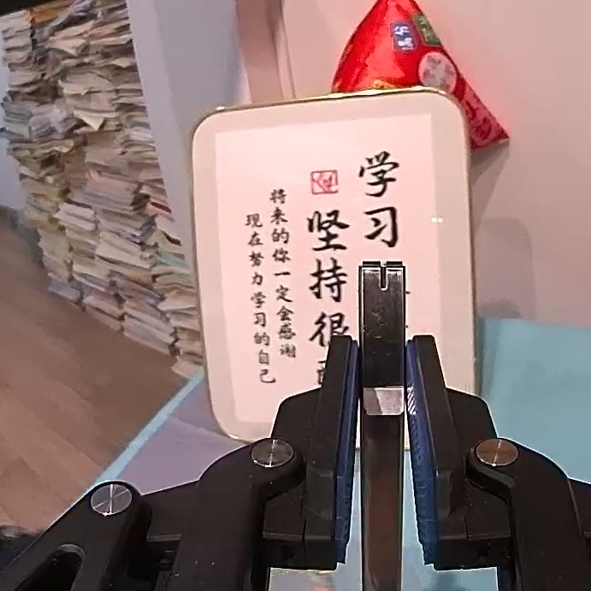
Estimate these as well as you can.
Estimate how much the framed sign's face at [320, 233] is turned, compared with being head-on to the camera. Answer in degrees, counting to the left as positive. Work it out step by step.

Normal (right, down, forward): [-0.29, 0.16, -0.94]
Result: 15

